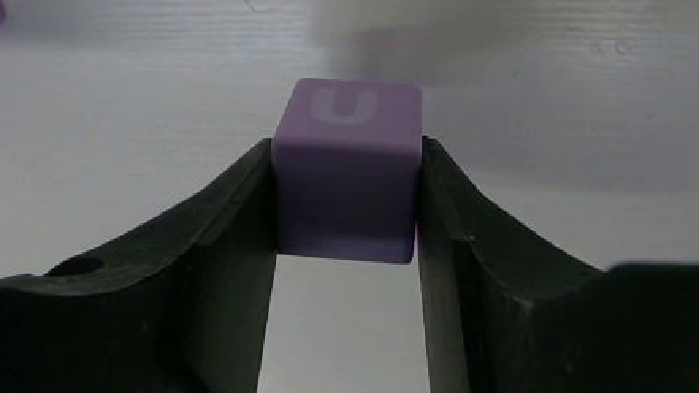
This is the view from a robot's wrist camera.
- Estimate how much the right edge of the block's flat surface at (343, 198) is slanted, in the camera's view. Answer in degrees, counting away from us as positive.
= -9
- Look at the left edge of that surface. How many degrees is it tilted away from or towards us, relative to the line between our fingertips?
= Away by 5°
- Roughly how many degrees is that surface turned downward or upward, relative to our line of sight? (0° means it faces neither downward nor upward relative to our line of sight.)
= Down by 30°
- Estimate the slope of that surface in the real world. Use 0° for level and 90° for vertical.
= 13°
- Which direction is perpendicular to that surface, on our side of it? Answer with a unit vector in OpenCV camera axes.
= x=-0.13, y=0.50, z=-0.86
